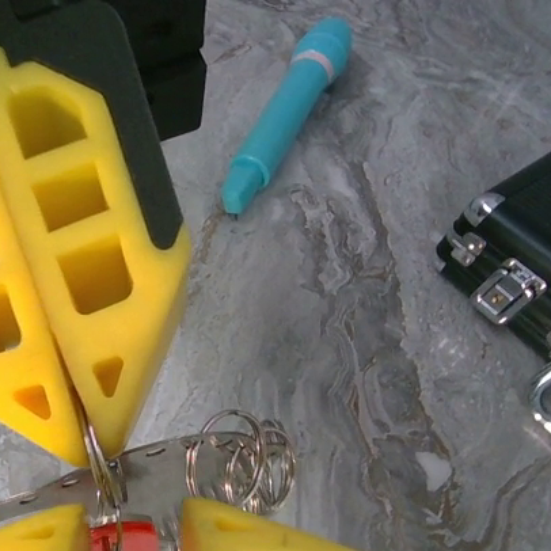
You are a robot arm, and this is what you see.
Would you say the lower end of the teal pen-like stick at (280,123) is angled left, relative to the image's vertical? Yes
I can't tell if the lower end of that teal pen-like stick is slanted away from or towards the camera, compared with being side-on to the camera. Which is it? Towards
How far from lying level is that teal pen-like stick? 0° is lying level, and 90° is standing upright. 5°
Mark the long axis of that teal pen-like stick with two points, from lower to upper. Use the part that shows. (226,211) and (343,20)
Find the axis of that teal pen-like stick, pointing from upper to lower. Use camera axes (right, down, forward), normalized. x=-0.36, y=0.72, z=-0.59
